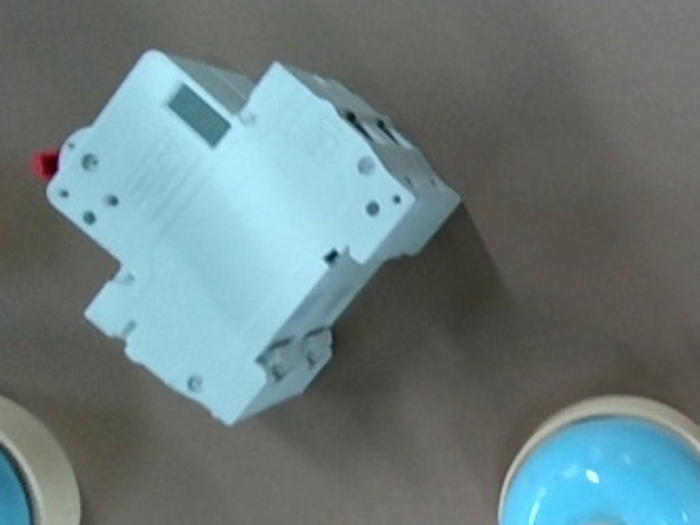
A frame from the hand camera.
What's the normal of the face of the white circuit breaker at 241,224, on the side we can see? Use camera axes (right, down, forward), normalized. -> [-0.41, 0.07, -0.91]
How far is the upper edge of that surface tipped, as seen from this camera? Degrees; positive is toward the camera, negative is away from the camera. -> 2
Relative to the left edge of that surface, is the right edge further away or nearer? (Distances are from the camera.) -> nearer
